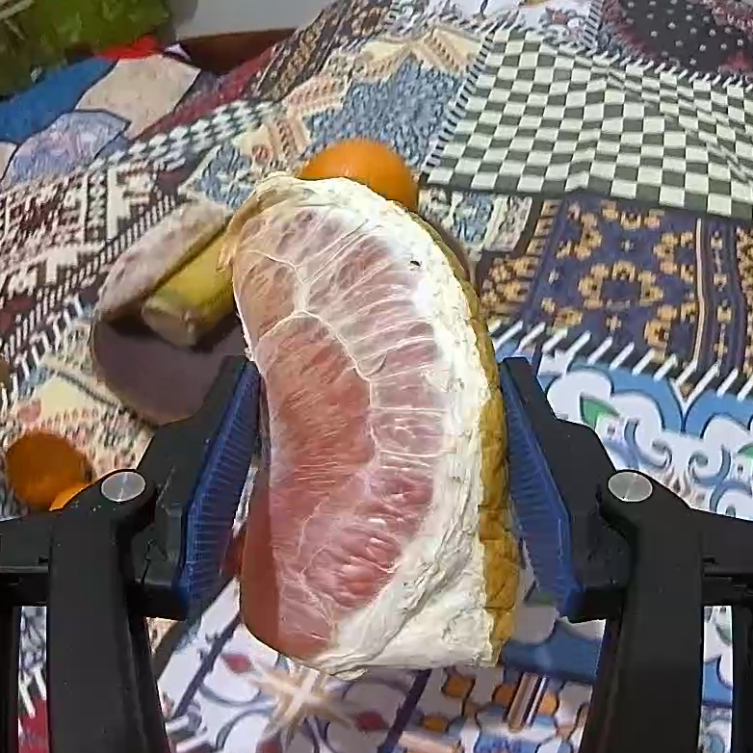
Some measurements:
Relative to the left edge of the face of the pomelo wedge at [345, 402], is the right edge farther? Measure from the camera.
No
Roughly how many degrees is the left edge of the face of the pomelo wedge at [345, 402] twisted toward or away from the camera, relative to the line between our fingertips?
Away from the camera by 24 degrees
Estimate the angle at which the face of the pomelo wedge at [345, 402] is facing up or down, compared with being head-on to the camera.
Up by 20 degrees
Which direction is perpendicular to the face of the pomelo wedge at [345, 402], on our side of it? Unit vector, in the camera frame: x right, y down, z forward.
[-0.40, -0.34, -0.85]
